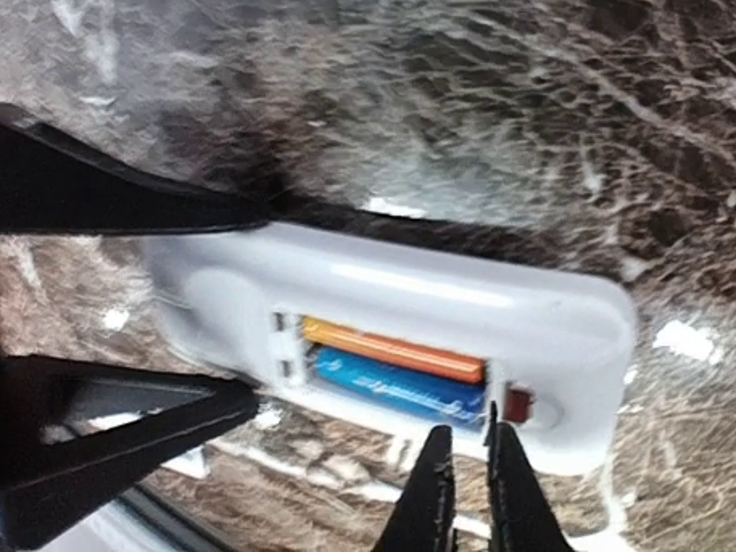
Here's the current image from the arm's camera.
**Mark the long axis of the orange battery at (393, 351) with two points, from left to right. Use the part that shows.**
(301, 327) and (485, 371)

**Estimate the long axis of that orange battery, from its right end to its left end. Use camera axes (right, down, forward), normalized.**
[-0.89, -0.18, 0.43]

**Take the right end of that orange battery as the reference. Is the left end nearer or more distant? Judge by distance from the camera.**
More distant.

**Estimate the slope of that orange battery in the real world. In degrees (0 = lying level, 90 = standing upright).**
1°.

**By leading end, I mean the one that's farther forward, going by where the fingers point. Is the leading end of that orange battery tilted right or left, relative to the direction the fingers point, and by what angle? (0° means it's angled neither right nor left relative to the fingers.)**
73° left.

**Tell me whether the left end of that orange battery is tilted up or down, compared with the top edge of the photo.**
Up.

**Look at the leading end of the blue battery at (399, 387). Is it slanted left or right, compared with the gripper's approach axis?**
Left.

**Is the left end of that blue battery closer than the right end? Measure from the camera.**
No.

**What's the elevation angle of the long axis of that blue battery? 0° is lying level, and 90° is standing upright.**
2°.

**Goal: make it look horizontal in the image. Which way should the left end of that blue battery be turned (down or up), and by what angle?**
Turn it 17° down.

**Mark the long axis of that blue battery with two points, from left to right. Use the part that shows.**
(314, 359) and (484, 412)

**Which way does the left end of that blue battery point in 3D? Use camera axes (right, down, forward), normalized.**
[-0.88, -0.23, 0.42]

